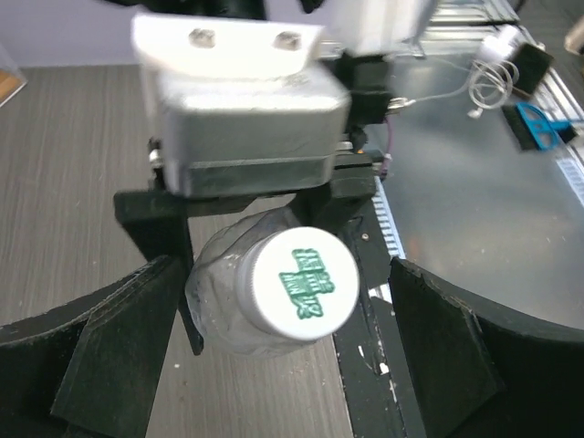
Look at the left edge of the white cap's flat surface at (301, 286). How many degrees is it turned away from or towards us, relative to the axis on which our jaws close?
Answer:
11 degrees towards
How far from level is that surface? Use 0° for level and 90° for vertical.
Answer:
15 degrees
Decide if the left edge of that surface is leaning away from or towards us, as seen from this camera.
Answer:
towards
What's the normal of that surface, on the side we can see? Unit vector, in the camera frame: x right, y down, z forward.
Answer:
x=0.21, y=-0.23, z=-0.95
